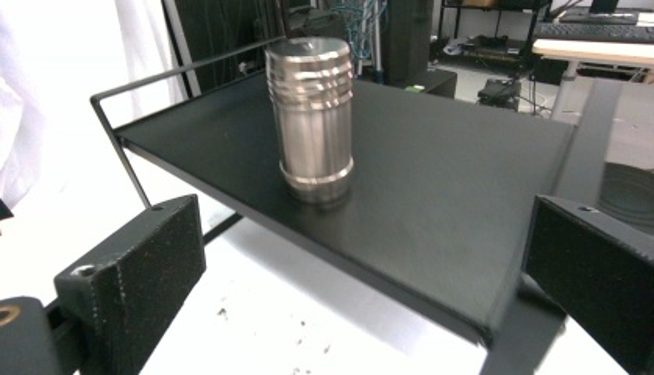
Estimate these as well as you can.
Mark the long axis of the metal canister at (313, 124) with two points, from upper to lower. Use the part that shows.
(308, 36) and (318, 204)
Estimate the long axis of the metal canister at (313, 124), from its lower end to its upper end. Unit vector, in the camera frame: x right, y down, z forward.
[-0.03, -0.82, -0.58]
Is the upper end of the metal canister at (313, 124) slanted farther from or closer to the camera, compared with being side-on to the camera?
closer
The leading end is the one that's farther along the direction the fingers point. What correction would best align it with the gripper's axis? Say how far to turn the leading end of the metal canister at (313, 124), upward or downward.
turn it up by 73°
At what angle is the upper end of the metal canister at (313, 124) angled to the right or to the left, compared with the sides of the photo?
left by 3°
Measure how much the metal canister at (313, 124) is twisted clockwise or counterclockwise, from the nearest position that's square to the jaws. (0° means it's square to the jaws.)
CCW by 2°
